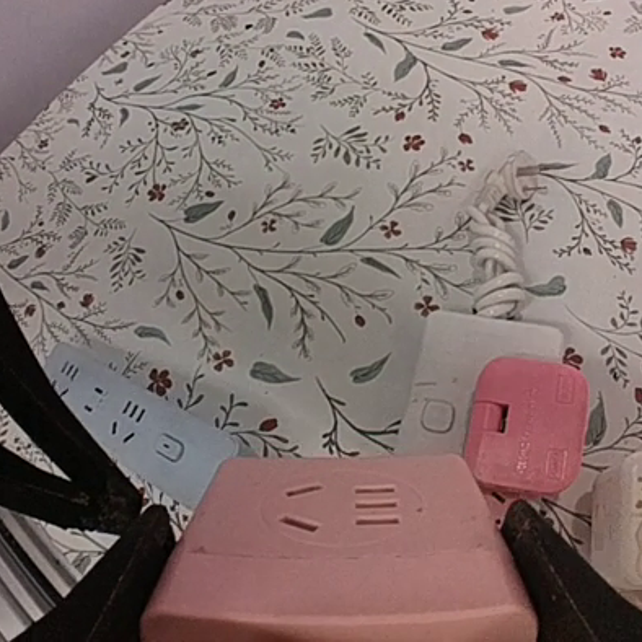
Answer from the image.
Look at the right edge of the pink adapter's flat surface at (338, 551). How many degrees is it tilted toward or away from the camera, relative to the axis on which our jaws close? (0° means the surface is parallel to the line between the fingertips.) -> 0 degrees
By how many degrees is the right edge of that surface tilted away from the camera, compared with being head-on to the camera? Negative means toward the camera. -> -1
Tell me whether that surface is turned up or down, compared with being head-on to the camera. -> up
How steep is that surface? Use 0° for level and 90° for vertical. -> 54 degrees
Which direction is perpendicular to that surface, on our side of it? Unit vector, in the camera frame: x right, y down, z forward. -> (-0.02, -0.98, -0.20)
